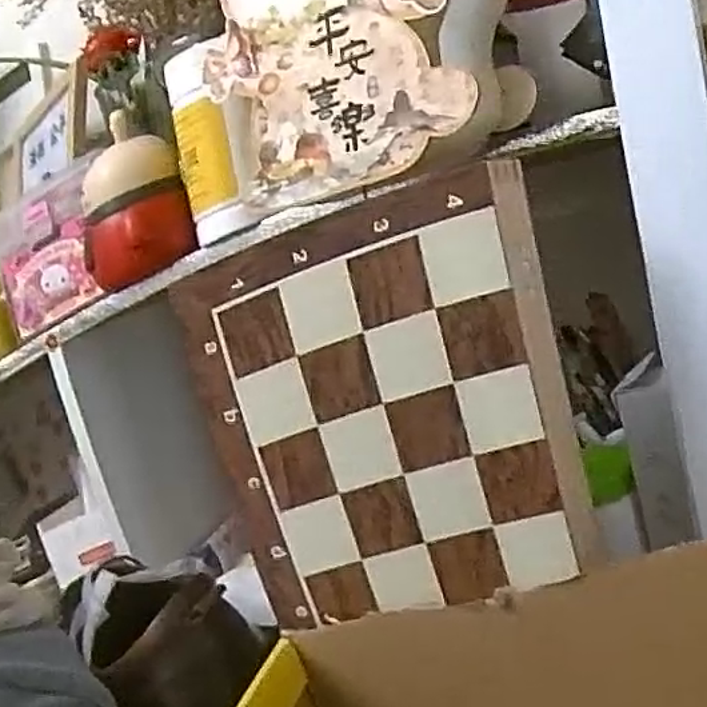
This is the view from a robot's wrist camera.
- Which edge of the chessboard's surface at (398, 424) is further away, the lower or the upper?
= The lower edge
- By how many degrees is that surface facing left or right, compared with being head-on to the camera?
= Left by 21°
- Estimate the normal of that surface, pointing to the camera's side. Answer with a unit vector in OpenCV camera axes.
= x=-0.40, y=0.20, z=-0.90
